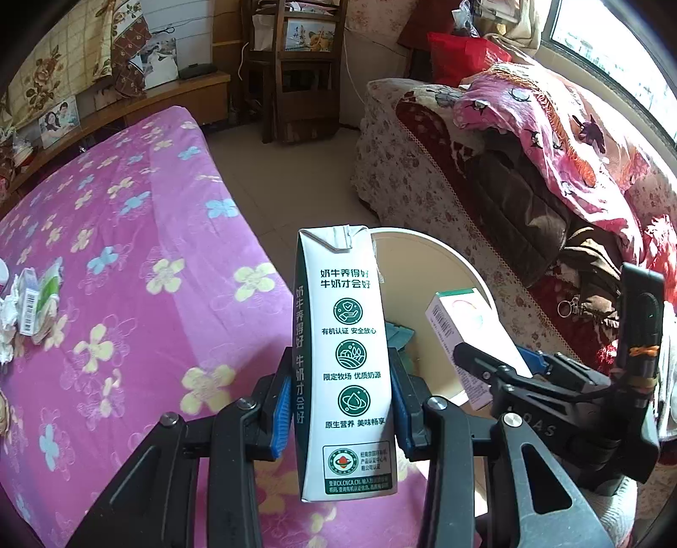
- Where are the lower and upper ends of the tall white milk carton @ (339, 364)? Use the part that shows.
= (348, 500) and (331, 226)
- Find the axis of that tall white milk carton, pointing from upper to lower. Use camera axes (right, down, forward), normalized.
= [0.06, 0.88, -0.48]
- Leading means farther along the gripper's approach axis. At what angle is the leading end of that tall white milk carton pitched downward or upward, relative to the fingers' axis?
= upward by 49°
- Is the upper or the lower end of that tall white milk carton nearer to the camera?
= the lower end
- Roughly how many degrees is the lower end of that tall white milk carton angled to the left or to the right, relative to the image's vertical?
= to the right by 4°
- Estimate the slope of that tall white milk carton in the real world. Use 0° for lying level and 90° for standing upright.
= 8°
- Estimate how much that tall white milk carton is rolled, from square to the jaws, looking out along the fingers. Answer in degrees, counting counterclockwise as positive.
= 5
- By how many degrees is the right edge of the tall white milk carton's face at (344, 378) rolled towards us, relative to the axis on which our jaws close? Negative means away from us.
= -3
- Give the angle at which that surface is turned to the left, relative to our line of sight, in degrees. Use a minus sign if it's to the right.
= -5
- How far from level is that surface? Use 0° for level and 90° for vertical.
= 10°
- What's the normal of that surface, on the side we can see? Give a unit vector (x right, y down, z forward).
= [0.07, -0.48, -0.88]
